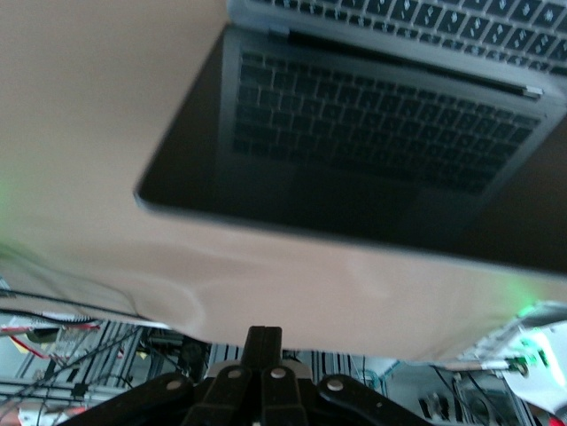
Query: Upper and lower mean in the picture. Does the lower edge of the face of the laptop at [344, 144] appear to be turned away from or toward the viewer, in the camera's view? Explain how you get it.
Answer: Normal (right, down, forward): x=0.19, y=-0.72, z=-0.67
Result: Toward the viewer.
